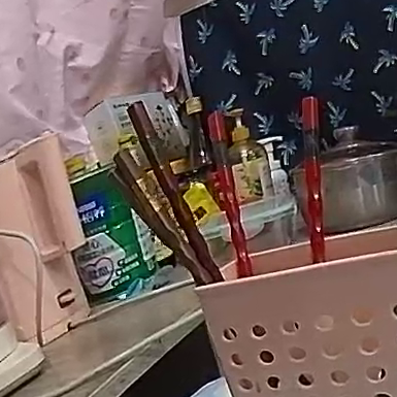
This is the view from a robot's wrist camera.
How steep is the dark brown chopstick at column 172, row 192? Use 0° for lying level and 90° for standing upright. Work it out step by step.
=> Ends: upper column 132, row 102; lower column 216, row 282
Axis, lower to upper (right, down, forward): (-0.46, -0.89, 0.02)
Up: (-0.29, -0.96, -0.05)
Result: 79 degrees
